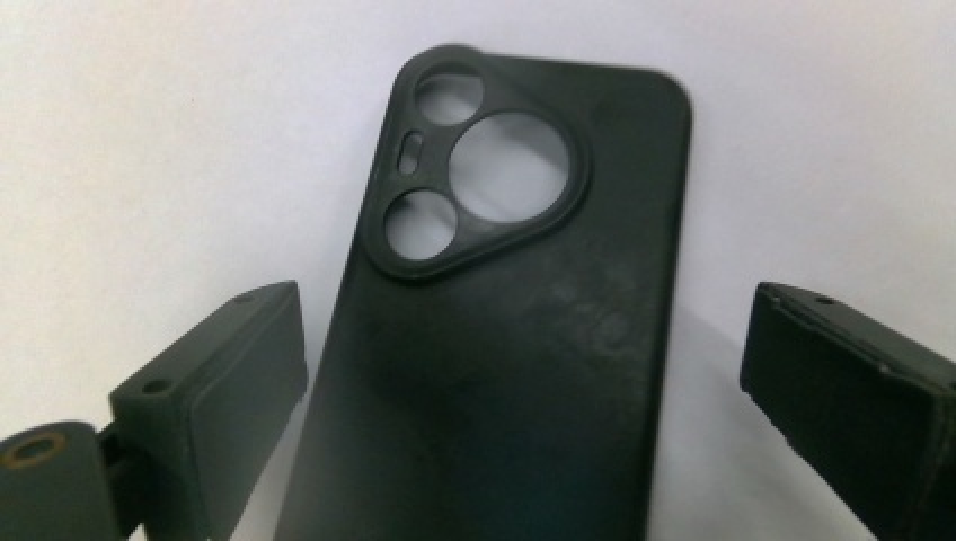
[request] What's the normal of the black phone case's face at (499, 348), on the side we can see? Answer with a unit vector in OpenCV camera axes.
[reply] x=-0.07, y=-0.24, z=-0.97
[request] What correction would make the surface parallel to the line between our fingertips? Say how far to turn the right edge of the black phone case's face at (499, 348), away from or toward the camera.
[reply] Turn it 5° away from the camera.
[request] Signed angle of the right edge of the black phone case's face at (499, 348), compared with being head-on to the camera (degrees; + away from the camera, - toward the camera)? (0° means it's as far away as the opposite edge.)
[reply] -2
